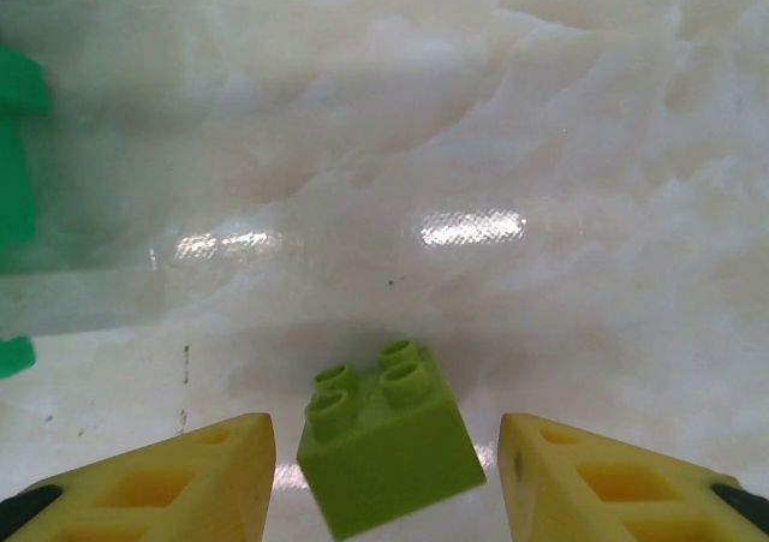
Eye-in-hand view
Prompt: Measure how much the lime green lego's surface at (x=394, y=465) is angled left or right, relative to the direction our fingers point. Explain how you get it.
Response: Normal (right, down, forward): x=0.05, y=0.11, z=-0.99
Fingers: x=0.00, y=-0.46, z=0.89
Result: 3 degrees right

